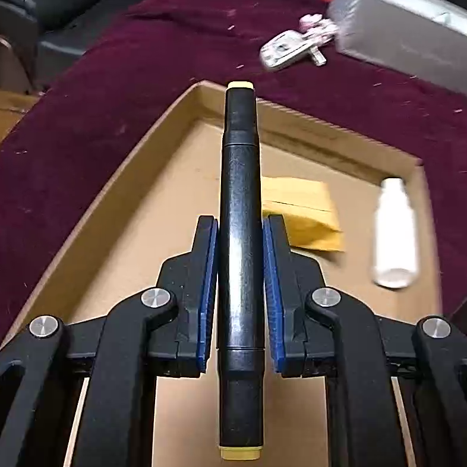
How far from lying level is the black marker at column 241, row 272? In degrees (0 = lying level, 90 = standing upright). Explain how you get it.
Ends: upper column 241, row 81; lower column 240, row 459
Axis, lower to upper (right, down, forward): [0.01, -0.91, 0.41]
Up: [0.22, -0.54, -0.81]
Result: 9 deg

